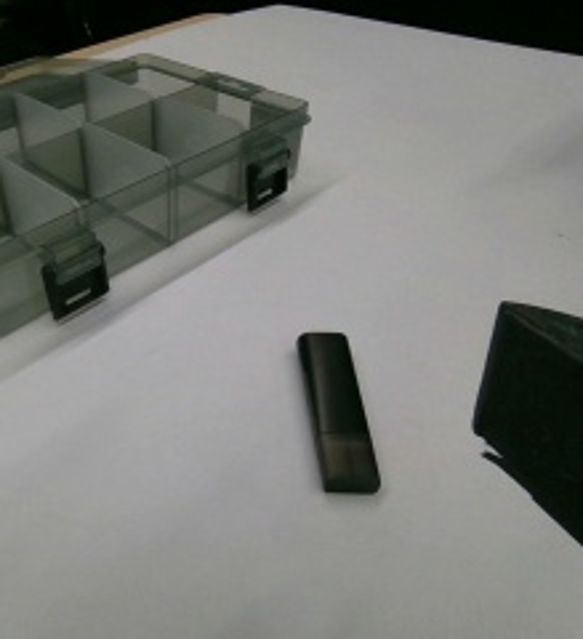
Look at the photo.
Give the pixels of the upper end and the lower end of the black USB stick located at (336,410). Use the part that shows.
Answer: (319,331) and (354,493)
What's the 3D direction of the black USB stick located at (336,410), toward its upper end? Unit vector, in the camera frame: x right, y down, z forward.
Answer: [-0.11, -0.68, 0.72]
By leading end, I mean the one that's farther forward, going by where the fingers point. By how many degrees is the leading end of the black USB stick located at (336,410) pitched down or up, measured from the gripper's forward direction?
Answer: up by 25 degrees
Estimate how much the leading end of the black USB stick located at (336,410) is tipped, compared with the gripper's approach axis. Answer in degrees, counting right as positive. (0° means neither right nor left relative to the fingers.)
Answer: 3
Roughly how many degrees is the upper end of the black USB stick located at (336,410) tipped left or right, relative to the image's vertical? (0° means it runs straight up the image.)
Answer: left by 12 degrees
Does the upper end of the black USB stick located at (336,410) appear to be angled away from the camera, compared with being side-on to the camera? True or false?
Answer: true
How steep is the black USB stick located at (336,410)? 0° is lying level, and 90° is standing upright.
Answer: 2 degrees
